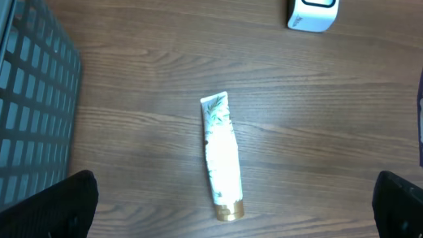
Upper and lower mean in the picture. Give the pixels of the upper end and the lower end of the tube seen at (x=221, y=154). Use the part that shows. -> (x=213, y=93) and (x=230, y=220)
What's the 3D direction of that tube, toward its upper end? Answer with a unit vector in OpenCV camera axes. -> (-0.13, -0.99, 0.06)
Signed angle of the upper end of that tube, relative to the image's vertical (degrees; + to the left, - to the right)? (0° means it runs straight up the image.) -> 7
